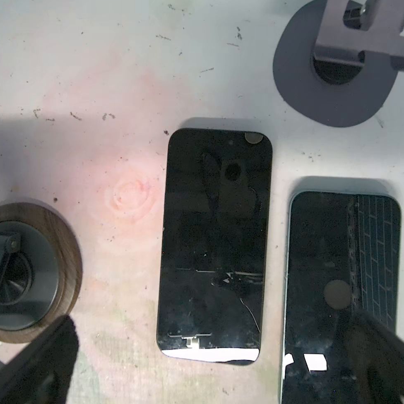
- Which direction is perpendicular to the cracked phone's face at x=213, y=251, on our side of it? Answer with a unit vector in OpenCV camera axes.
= [-0.09, 0.10, -0.99]
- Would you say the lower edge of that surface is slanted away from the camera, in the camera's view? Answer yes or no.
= yes
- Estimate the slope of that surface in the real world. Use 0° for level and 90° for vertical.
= 1 degree
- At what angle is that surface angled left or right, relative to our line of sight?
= left by 3 degrees
